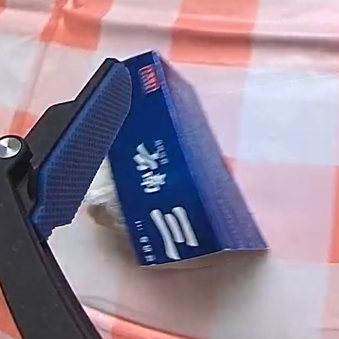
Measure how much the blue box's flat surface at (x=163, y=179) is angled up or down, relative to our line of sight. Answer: 9 deg up
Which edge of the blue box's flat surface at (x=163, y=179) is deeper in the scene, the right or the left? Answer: left
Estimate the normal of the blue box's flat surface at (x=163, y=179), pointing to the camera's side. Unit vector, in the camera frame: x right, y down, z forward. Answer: (-0.38, -0.17, -0.91)
